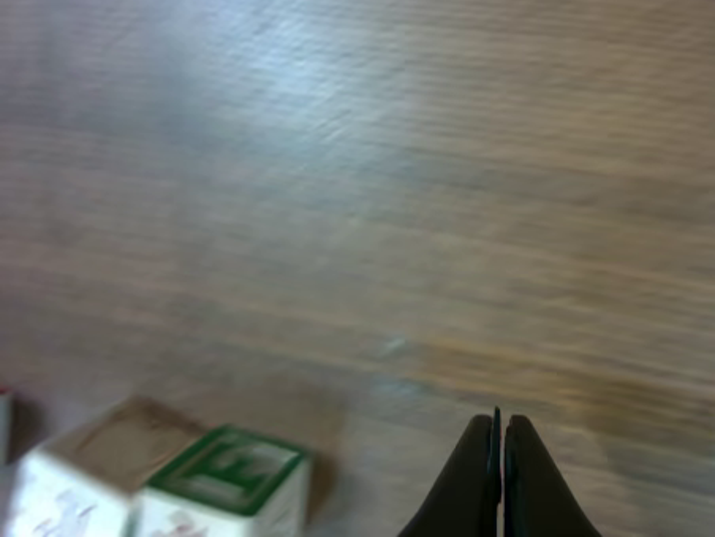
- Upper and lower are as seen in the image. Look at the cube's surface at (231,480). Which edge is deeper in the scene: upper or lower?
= Upper
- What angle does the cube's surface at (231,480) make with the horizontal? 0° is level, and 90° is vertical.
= 85°
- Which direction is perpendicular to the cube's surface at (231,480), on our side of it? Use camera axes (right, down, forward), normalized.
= x=0.17, y=-0.91, z=-0.39
